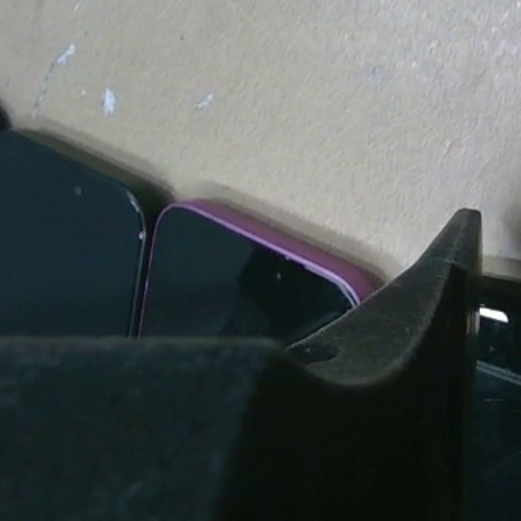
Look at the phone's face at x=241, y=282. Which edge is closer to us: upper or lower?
Upper
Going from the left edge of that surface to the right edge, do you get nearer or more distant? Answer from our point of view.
Nearer
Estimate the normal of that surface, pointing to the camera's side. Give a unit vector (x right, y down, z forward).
x=-0.66, y=0.25, z=-0.71
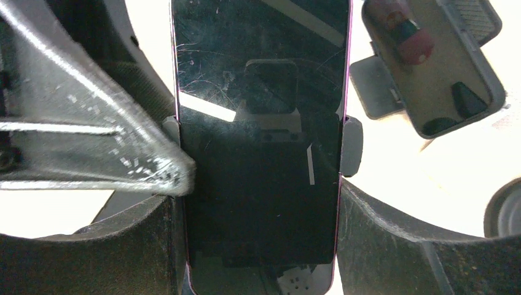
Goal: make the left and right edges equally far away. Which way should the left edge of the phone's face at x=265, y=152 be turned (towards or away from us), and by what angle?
Turn it away from us by 1°
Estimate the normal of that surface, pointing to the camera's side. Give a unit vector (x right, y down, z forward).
x=0.00, y=0.21, z=-0.98
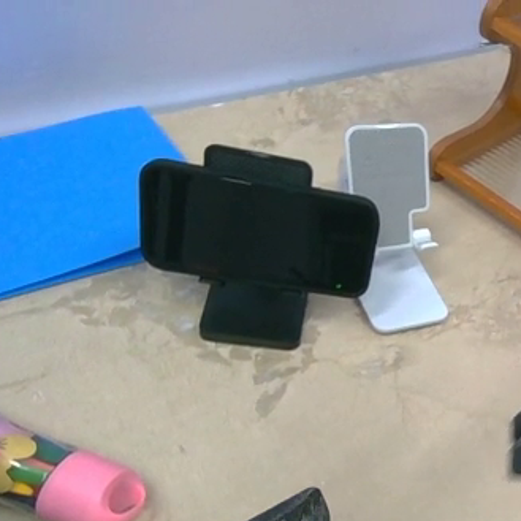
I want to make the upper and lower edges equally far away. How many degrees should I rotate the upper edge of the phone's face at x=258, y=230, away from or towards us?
Turn it away from us by 20°
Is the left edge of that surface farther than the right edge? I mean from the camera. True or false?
True
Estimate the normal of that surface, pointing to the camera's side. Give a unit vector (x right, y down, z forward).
x=-0.13, y=0.38, z=-0.92
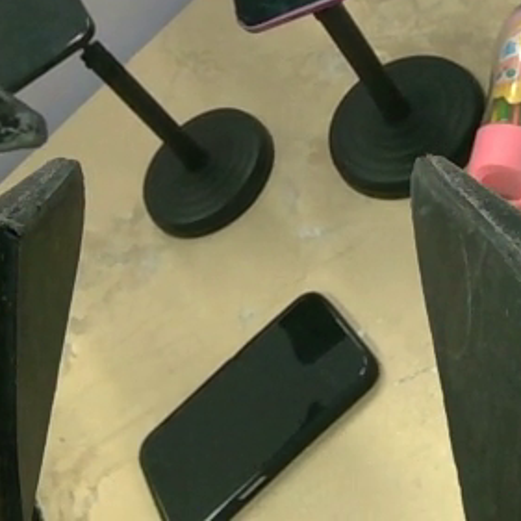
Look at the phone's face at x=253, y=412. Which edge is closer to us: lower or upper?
Lower
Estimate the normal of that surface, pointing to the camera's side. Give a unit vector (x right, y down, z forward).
x=-0.49, y=-0.47, z=-0.74
